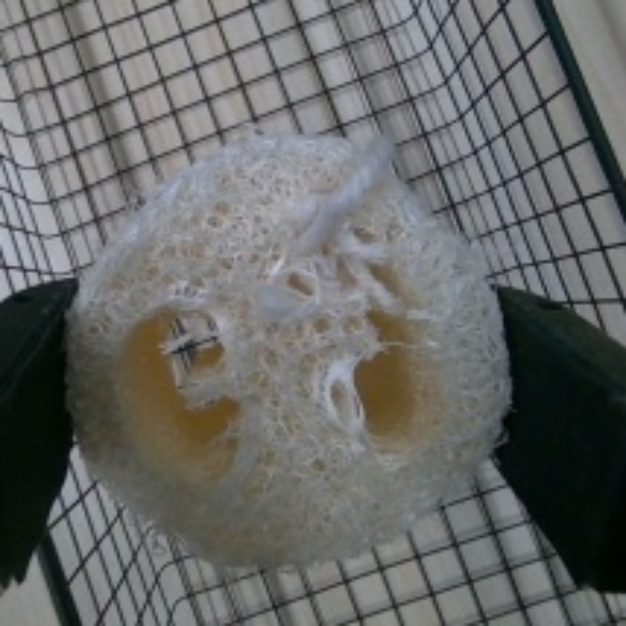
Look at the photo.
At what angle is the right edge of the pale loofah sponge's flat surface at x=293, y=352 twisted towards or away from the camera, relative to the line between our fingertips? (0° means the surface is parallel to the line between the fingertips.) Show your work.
Normal (right, down, forward): x=0.08, y=0.24, z=-0.97
Line between the fingertips: x=0.99, y=0.00, z=0.16
Result: 4 degrees towards
